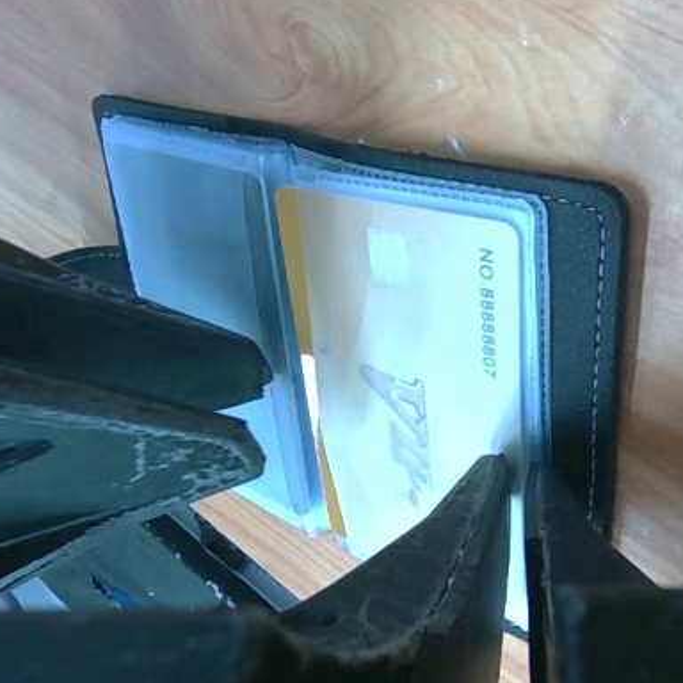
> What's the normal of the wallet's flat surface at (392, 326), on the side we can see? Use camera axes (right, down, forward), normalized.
x=-0.72, y=0.32, z=-0.62
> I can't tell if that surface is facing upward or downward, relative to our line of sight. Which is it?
Downward
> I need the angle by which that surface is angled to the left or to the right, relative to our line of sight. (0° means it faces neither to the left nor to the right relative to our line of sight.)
45° to the left
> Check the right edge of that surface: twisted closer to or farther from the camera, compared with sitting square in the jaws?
Closer to the camera
